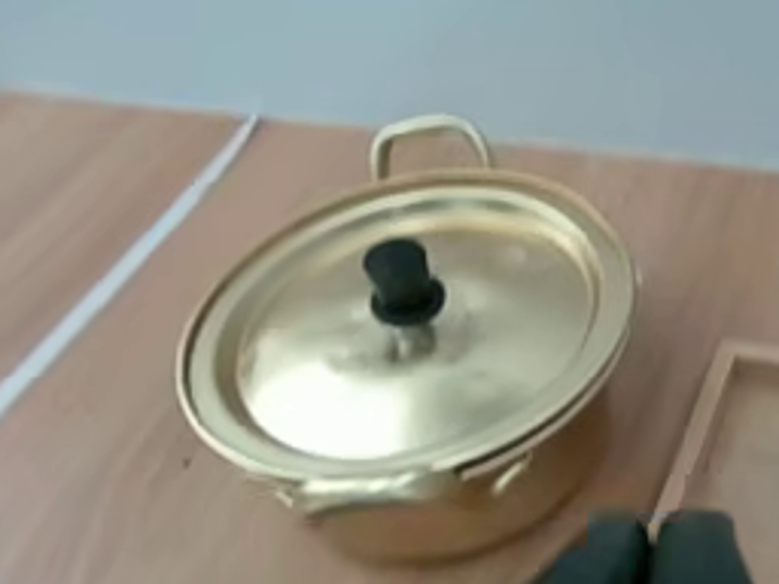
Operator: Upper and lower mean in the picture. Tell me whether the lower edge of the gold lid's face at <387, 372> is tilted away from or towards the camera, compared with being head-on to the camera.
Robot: Towards the camera
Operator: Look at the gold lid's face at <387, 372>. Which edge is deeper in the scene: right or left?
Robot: The left edge
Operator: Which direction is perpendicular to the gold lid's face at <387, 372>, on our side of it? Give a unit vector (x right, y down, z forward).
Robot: x=-0.28, y=-0.68, z=-0.67
